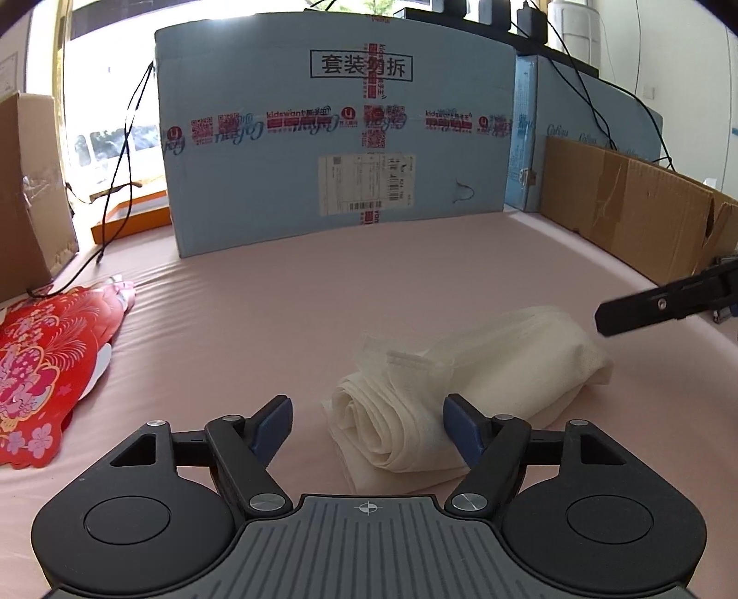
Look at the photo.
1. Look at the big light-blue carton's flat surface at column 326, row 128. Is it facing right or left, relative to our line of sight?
right
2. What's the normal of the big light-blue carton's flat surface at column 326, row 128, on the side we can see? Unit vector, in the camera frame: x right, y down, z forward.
x=0.38, y=0.46, z=-0.80
